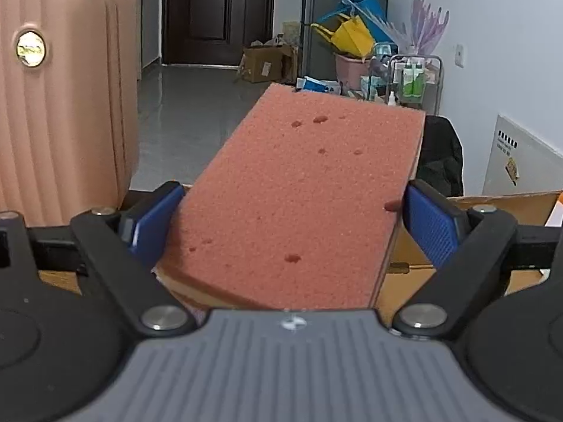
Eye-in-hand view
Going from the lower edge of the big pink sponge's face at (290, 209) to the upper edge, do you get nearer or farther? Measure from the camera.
farther
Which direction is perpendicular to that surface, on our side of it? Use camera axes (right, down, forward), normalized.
(-0.07, -0.64, -0.76)
